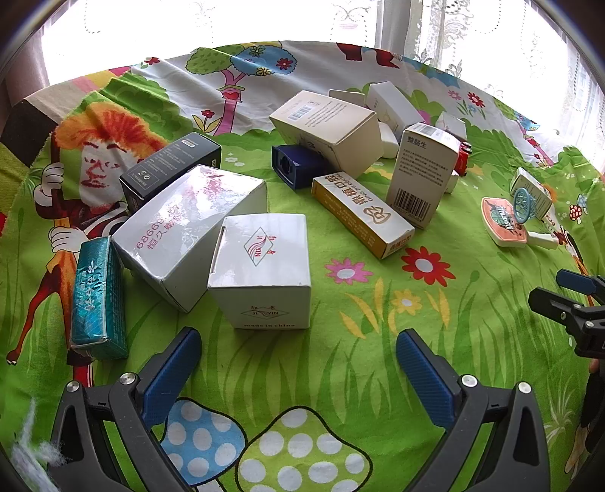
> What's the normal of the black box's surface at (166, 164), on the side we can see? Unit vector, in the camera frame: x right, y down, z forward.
(0.31, -0.53, -0.79)
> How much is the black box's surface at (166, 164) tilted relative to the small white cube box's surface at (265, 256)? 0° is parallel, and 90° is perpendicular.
19 deg
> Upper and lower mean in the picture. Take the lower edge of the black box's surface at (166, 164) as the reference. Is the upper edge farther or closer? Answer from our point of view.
farther
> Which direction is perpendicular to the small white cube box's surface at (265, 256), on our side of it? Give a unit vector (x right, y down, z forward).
(0.00, -0.66, -0.75)
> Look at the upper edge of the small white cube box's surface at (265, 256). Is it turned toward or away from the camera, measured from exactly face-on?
away from the camera
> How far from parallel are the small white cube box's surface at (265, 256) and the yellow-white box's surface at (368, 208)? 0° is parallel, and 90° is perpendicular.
2 deg
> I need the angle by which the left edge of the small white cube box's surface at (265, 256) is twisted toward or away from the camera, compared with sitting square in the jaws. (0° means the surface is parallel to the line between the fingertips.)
away from the camera by 1 deg
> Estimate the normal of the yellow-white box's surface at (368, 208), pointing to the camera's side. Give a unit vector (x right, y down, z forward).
(0.02, -0.64, -0.77)
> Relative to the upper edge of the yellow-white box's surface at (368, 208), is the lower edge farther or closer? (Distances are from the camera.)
closer
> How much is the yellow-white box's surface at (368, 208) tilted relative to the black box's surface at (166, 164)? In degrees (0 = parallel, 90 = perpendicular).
18 deg
